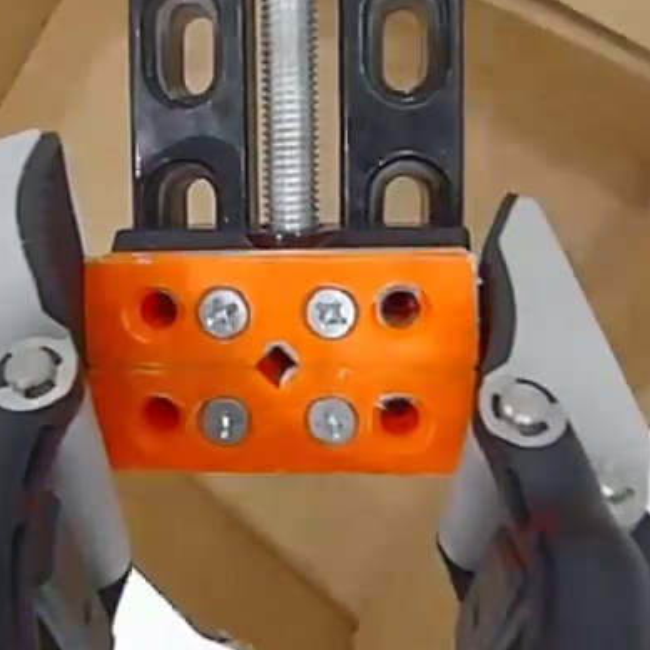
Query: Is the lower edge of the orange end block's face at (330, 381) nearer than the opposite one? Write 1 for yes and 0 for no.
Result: 0
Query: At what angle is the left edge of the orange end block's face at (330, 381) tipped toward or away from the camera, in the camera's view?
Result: away by 2 degrees
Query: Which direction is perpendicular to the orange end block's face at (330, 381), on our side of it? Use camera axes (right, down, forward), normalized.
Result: x=-0.04, y=0.29, z=-0.96
